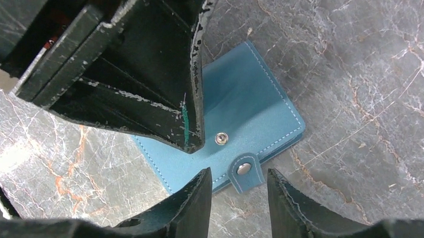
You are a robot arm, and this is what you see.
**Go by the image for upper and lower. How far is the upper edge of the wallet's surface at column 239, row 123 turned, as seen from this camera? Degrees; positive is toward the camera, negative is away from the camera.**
-2

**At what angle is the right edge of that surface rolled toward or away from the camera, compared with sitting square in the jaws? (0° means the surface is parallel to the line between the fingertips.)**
toward by 1°

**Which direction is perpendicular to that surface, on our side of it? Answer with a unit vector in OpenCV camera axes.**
(-0.14, -0.05, -0.99)

